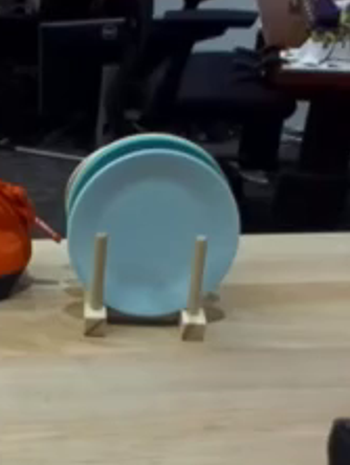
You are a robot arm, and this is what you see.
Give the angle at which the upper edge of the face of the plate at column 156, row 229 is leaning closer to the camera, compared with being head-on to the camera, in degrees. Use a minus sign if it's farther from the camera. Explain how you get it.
Normal (right, down, forward): x=0.12, y=0.26, z=-0.96
Result: 15
